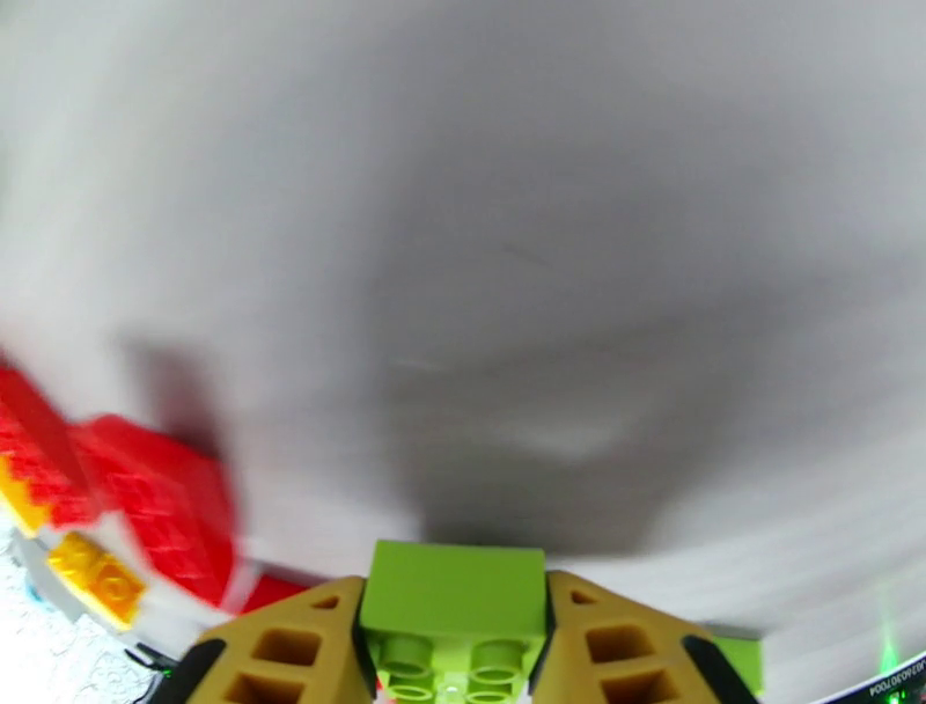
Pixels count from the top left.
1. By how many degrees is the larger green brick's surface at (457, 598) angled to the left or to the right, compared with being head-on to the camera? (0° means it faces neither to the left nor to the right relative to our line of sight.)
0°.
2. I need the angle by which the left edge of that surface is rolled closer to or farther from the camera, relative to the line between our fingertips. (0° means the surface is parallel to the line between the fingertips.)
1° closer to the camera.
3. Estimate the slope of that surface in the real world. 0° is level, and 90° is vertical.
81°.
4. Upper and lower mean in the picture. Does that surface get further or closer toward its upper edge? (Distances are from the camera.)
Further.
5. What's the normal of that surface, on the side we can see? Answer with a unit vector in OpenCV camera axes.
(0.02, -0.76, -0.65)
